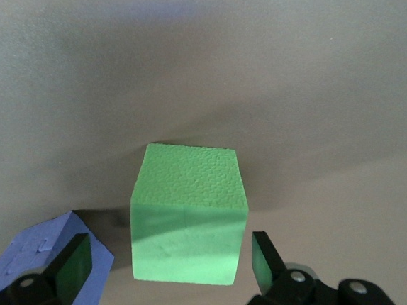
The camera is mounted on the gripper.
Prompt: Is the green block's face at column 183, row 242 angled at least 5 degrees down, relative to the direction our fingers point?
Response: yes

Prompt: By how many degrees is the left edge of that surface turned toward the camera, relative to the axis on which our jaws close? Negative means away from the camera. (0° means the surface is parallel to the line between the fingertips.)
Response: -2

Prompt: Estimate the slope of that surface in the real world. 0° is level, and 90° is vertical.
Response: 3 degrees

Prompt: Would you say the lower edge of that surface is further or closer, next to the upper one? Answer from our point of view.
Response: further

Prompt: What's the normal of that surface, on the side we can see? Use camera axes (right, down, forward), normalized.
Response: (0.01, 0.48, -0.87)

